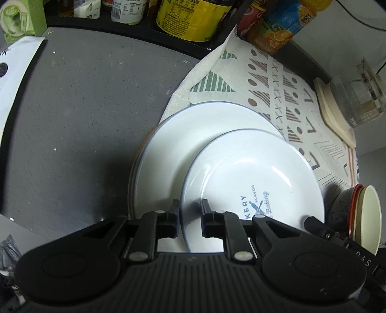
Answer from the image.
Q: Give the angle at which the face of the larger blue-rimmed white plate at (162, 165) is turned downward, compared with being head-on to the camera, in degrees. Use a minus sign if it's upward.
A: -3
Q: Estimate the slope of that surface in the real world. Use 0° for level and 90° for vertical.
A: 14°.
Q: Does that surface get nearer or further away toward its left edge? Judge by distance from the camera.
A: Nearer.
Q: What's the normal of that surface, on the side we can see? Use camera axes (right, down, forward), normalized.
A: (0.52, -0.10, -0.85)
